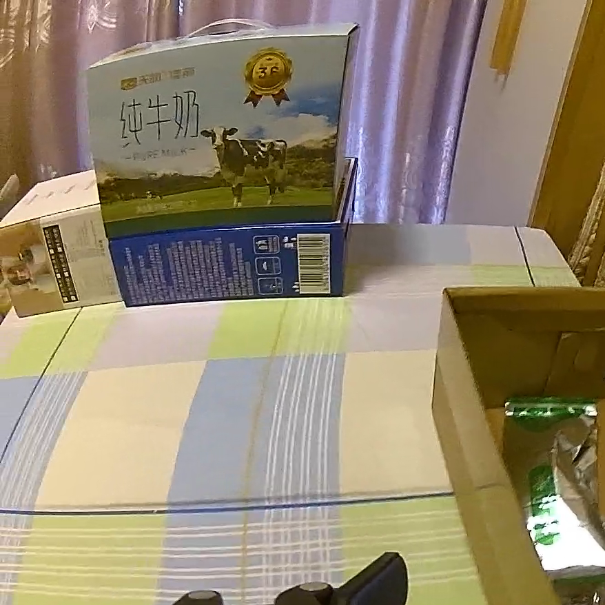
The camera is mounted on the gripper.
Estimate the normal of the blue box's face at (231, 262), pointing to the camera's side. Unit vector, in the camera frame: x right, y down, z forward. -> x=-0.11, y=0.55, z=-0.83
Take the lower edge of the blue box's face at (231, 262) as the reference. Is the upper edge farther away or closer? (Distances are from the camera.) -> Closer.
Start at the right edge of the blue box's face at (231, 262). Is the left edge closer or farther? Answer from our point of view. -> Farther.
